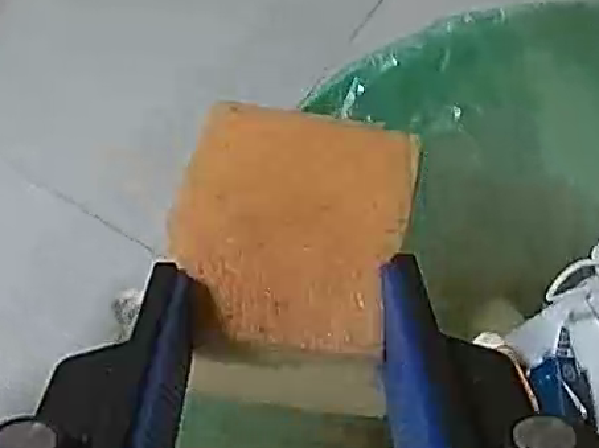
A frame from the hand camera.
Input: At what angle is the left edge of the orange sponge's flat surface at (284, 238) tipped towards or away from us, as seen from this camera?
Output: Away by 1°.
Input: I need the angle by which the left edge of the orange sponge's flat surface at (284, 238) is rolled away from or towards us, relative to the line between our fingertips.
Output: Away by 1°.
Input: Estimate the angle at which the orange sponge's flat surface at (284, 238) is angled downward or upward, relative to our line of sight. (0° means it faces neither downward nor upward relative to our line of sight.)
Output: Up by 30°.
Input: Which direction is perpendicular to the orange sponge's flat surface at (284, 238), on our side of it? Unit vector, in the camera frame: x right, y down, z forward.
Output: x=0.01, y=-0.52, z=-0.85
